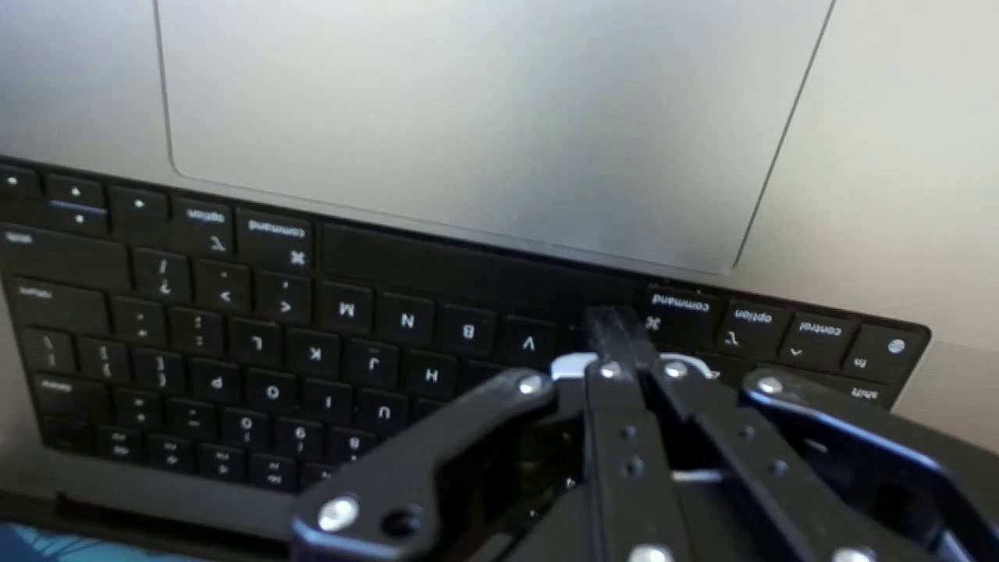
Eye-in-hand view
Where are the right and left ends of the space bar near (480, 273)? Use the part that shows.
(634, 300) and (321, 246)

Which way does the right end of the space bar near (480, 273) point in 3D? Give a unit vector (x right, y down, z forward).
x=0.99, y=0.17, z=-0.02

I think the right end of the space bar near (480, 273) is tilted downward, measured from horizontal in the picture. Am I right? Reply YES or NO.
YES

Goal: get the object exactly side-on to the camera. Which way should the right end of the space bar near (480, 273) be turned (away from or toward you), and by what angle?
Turn it 4° away from me.

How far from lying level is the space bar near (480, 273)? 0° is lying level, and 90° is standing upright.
0°.

